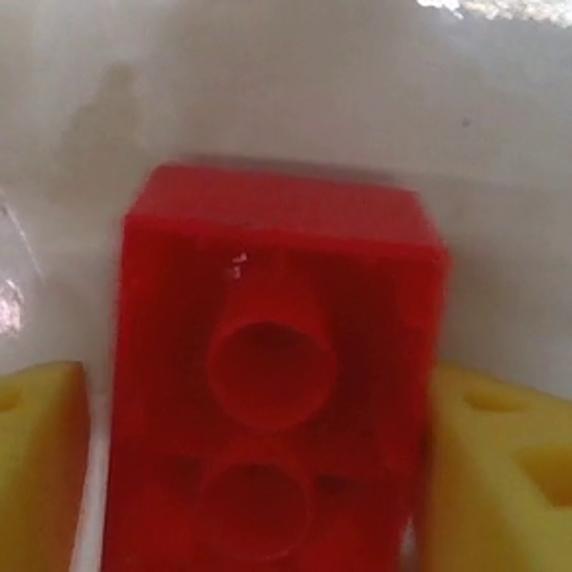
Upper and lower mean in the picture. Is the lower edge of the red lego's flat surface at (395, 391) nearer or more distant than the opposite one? more distant
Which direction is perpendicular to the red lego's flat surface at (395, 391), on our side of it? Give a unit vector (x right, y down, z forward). (0.03, 0.35, -0.94)
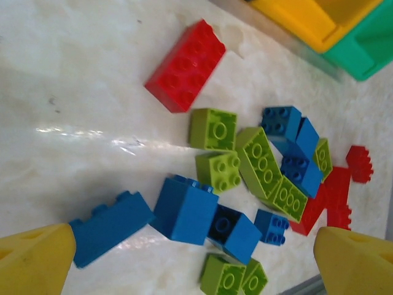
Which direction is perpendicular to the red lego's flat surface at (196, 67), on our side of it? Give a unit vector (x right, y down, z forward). (0.62, 0.10, -0.78)
